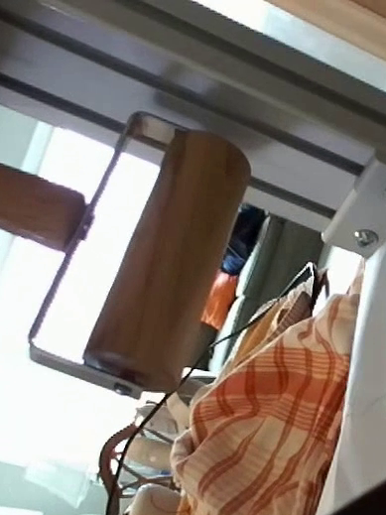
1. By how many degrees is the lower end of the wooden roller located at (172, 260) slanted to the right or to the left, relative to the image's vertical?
left by 20°
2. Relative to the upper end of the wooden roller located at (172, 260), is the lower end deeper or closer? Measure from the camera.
closer
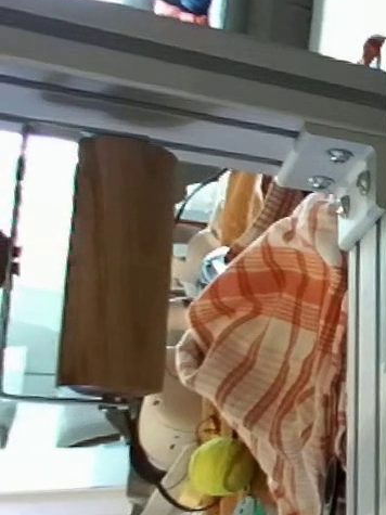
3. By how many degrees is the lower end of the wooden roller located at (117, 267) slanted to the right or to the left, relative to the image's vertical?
left by 5°
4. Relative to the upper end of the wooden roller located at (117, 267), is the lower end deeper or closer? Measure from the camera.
closer
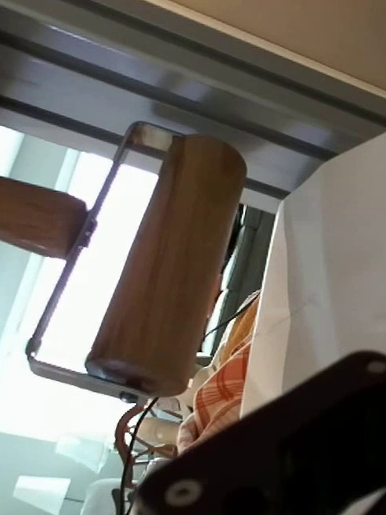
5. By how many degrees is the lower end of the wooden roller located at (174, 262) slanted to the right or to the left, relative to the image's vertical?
left by 18°
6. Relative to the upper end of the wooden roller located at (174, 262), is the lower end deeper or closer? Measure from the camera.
closer
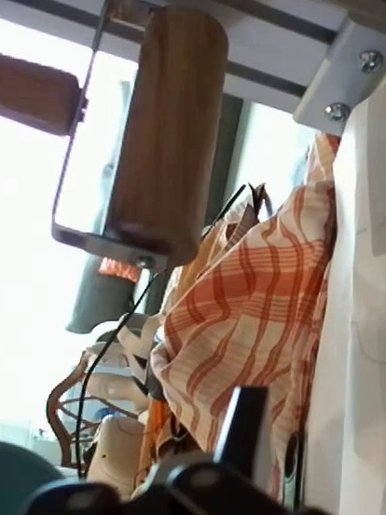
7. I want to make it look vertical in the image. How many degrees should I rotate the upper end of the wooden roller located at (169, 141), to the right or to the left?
turn it left by 8°
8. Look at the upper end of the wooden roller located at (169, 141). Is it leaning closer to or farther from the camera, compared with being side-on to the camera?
farther
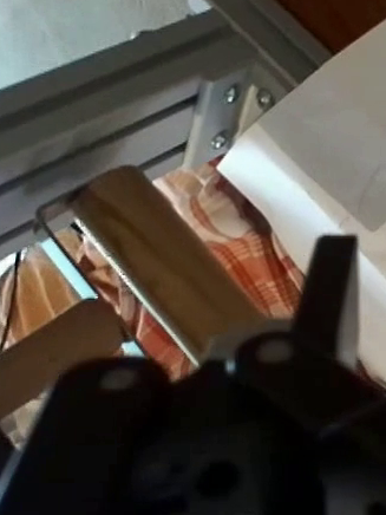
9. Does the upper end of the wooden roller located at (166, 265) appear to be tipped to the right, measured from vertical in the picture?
no
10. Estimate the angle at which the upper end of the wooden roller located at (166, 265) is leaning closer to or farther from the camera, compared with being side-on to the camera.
farther by 18°
